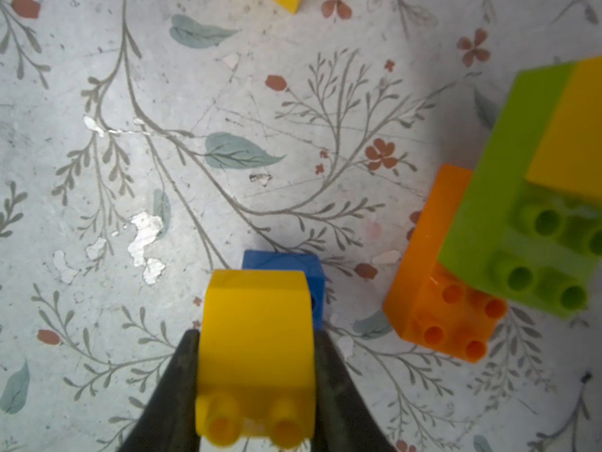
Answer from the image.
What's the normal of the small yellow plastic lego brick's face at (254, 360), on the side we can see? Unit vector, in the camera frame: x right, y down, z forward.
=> x=0.07, y=-0.27, z=-0.96
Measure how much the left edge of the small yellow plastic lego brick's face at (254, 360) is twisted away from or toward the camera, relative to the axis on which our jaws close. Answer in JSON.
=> {"direction": "away", "degrees": 4}
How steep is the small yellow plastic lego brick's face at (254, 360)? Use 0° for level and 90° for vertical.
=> 34°
